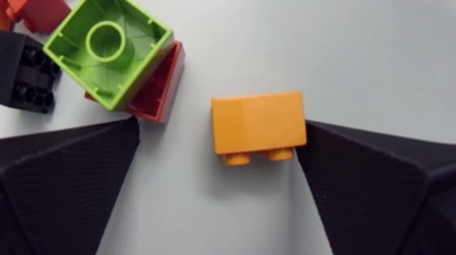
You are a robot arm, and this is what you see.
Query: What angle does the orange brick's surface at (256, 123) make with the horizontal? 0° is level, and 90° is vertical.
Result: 1 deg
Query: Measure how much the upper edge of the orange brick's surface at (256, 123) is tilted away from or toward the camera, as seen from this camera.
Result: away by 2 deg
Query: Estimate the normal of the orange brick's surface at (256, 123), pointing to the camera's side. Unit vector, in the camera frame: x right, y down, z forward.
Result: (0.05, -0.02, -1.00)
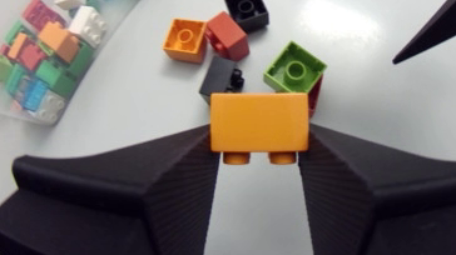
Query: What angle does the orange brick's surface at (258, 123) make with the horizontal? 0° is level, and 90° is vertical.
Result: 17 deg
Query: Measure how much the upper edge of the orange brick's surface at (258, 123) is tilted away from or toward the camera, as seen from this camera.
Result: toward by 4 deg
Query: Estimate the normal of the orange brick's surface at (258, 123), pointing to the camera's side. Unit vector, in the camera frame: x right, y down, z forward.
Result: (-0.11, 0.08, -0.99)
